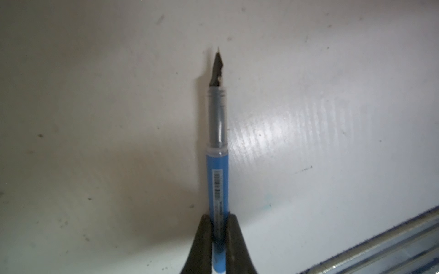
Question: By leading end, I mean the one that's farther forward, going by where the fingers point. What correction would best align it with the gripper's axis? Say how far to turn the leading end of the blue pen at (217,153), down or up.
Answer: Turn it 74 degrees down.

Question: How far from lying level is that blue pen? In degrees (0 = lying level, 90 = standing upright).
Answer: 7 degrees.

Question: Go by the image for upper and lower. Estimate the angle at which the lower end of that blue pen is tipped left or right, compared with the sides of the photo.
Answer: 1 degree right.

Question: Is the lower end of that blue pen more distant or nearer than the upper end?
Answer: More distant.

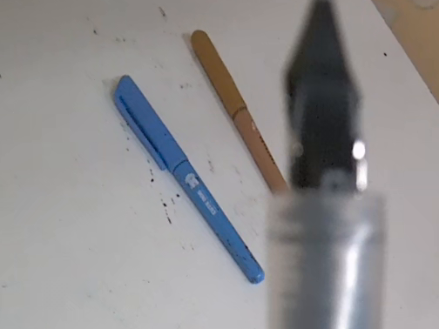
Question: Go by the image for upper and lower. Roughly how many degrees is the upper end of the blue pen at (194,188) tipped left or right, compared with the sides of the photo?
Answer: 36 degrees left.

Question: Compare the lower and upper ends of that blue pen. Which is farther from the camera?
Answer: Upper.

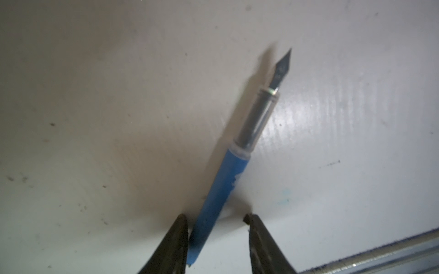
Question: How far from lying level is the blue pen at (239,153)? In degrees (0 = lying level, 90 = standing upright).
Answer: 6 degrees.

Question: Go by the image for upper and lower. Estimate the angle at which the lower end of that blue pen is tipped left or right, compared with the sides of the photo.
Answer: 27 degrees left.

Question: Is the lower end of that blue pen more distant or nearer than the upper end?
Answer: More distant.

